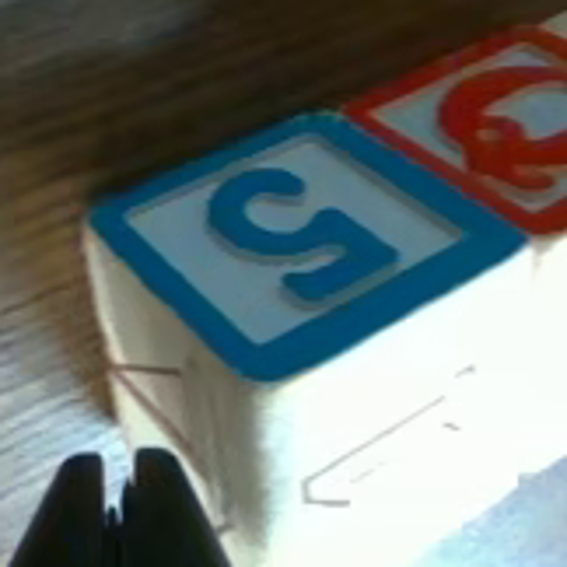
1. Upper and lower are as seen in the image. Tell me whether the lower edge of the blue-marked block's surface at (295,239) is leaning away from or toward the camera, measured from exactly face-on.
Toward the camera.
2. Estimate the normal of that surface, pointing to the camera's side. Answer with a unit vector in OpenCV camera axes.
[-0.03, -0.72, -0.69]
